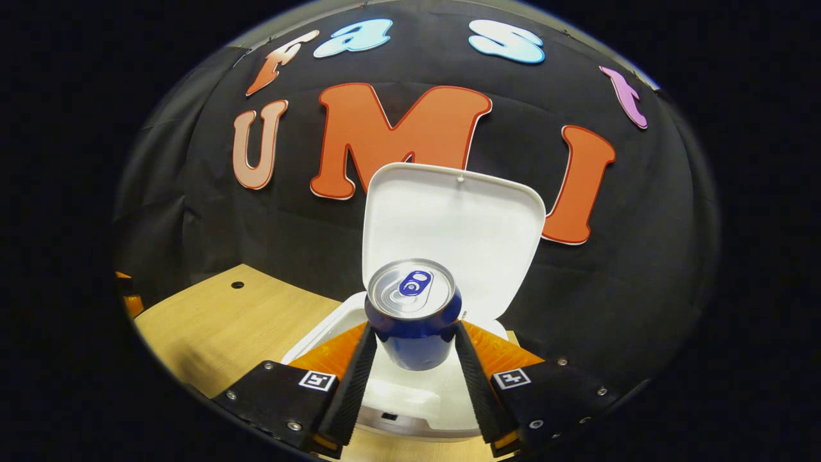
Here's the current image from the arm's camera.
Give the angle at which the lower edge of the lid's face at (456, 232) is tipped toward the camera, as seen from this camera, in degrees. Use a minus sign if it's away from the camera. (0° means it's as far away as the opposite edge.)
-15

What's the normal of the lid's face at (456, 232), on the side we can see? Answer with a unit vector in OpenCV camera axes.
(-0.29, 0.24, -0.93)

